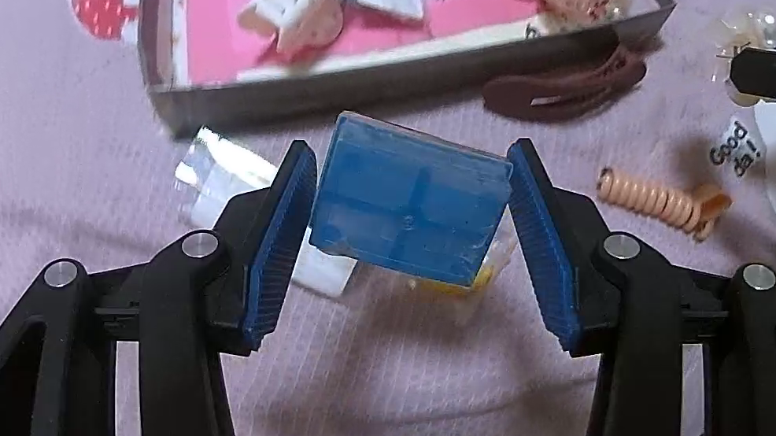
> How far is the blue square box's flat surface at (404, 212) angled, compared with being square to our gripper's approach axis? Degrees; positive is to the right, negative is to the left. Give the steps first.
Normal (right, down, forward): x=-0.05, y=0.27, z=-0.96
Fingers: x=0.02, y=-0.60, z=0.80
Result: -2
